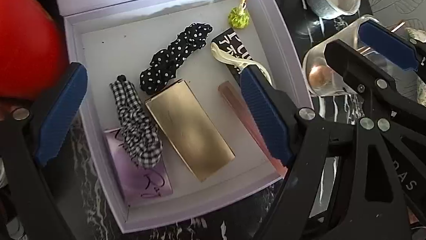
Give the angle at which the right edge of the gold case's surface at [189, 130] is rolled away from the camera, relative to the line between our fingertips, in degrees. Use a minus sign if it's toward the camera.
5
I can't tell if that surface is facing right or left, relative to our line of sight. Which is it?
right
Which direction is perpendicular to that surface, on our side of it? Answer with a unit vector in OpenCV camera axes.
[0.32, 0.06, -0.95]
